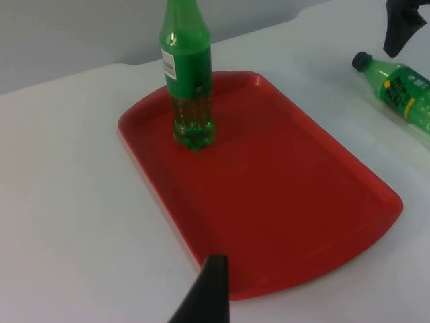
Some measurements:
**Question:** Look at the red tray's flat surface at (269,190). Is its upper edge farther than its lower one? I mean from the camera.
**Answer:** Yes

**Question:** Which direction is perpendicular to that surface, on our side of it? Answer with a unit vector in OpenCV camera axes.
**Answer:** (-0.02, -0.71, -0.70)

